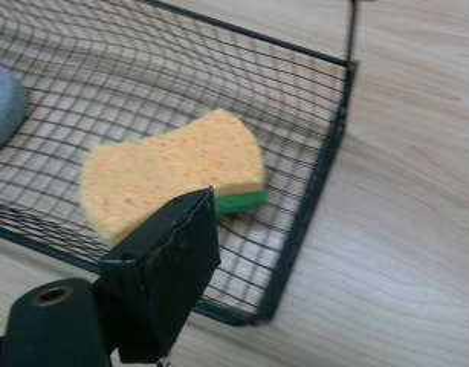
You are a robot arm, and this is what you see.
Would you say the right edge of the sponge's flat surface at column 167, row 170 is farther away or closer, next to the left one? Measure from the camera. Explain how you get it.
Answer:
Normal (right, down, forward): (-0.17, -0.64, -0.75)
Result: closer
